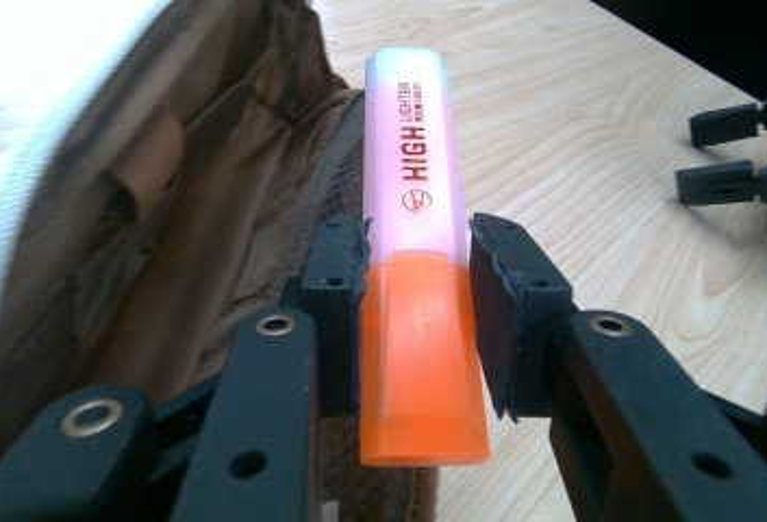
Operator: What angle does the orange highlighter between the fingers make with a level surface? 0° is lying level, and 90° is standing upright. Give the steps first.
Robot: Ends: lower column 427, row 465; upper column 405, row 47
Axis, upper to lower (right, down, forward): [0.02, 0.89, -0.45]
Up: [0.21, -0.60, -0.77]
Result: 10°
